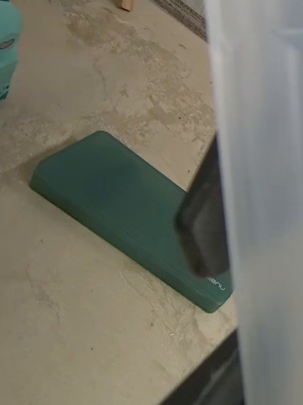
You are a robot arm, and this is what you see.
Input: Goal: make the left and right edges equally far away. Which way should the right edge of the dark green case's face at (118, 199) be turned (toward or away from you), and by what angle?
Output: turn it toward me by 16°
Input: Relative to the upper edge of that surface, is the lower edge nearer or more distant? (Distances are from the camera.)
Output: nearer
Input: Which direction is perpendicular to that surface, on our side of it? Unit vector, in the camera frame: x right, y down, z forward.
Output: x=0.27, y=-0.52, z=-0.81
